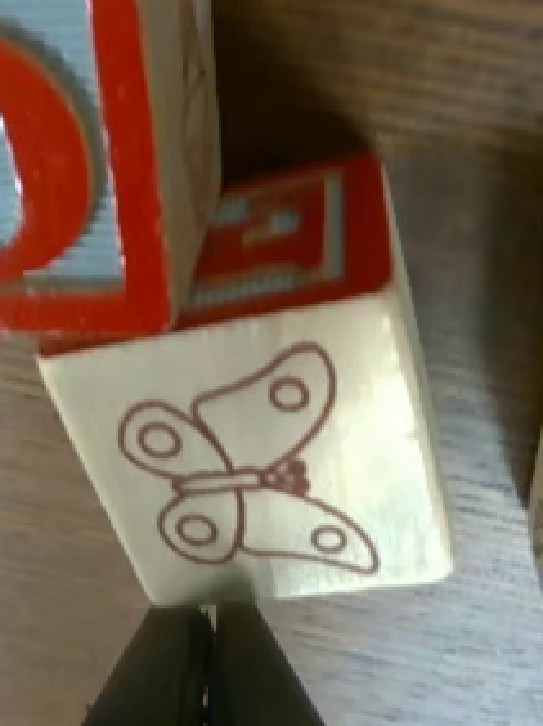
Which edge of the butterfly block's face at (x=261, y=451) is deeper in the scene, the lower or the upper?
lower
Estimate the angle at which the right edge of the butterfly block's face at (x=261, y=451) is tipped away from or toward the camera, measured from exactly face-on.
5° toward
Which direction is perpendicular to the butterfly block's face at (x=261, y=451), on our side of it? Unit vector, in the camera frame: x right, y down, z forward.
(-0.05, 0.59, -0.81)
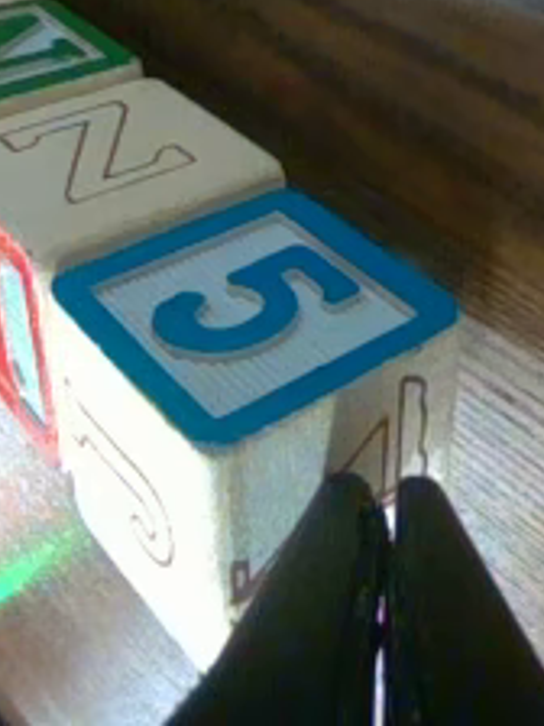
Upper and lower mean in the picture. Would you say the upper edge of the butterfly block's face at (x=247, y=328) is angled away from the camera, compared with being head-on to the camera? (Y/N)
Y
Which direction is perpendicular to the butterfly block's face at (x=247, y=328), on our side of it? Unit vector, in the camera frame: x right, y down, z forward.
(-0.05, -0.70, -0.71)
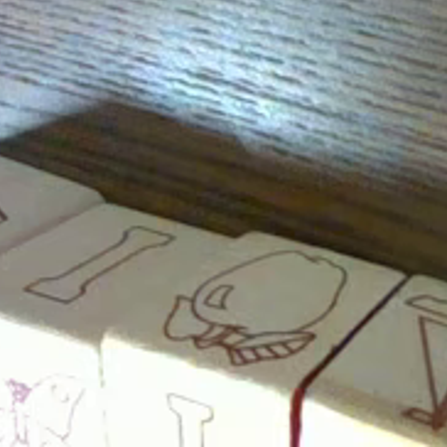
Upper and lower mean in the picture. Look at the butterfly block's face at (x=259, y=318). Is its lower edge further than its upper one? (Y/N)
N
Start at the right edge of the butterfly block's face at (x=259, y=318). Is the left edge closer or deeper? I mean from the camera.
deeper
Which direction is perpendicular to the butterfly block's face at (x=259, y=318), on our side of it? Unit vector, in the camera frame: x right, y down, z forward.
(-0.09, -0.86, -0.51)
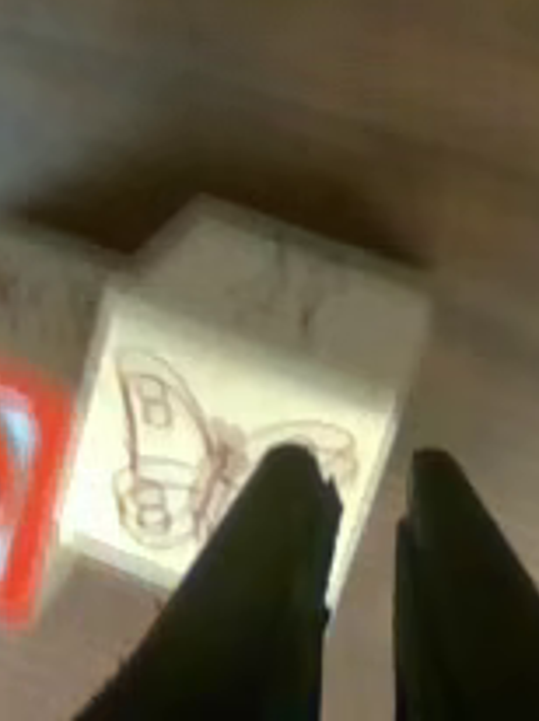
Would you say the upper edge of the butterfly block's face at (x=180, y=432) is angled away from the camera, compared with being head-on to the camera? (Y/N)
N
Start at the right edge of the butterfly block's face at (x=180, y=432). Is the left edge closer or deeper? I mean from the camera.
deeper
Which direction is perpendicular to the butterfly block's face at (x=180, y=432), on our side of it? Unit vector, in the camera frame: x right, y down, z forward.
(-0.15, 0.34, -0.93)
